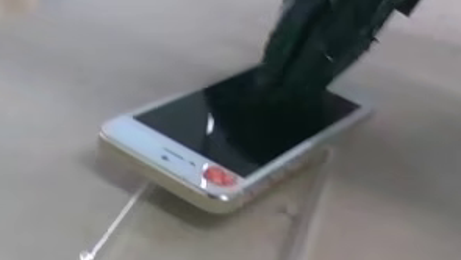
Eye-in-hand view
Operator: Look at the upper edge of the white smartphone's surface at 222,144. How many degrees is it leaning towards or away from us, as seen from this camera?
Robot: away from us by 61 deg
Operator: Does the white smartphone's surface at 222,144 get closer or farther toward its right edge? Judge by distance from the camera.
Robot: farther
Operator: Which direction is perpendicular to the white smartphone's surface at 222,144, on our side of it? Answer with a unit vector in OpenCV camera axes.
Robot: (0.17, -0.87, -0.46)
